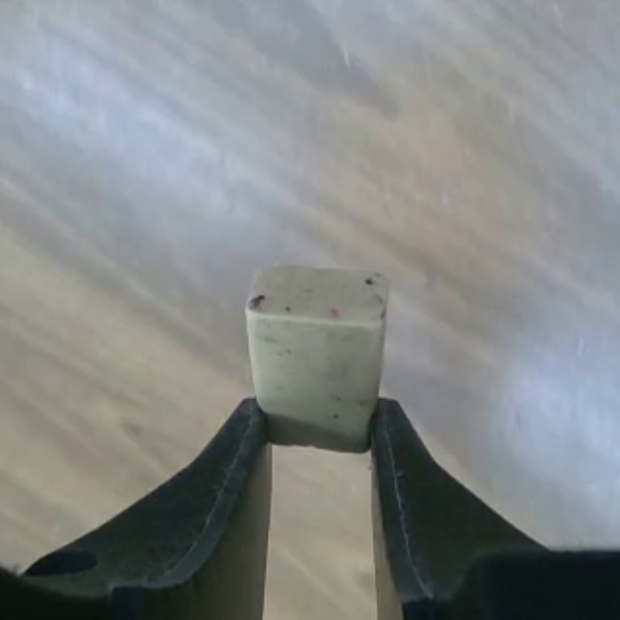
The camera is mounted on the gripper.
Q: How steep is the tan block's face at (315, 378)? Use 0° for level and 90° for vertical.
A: 20°
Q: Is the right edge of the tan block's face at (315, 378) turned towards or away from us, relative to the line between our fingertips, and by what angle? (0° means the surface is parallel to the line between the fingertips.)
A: towards us by 7°
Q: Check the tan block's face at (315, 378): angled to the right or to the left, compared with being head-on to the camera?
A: to the left
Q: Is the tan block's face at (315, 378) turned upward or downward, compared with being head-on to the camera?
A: downward
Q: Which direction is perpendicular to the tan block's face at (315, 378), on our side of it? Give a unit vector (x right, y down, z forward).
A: (-0.15, 0.64, -0.76)
